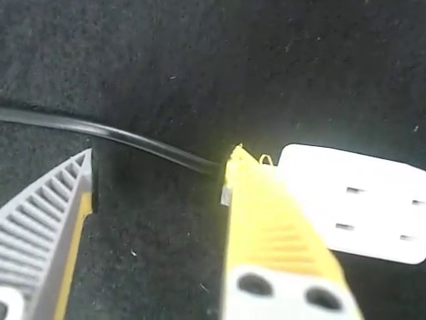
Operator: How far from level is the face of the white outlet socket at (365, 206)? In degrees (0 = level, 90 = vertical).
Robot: 4°.
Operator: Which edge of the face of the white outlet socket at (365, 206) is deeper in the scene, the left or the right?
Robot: Right.
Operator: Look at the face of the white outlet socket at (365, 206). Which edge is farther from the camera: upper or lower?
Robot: Lower.
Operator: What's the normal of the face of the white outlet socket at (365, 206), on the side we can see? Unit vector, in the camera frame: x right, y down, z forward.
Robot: (0.17, 0.22, -0.96)
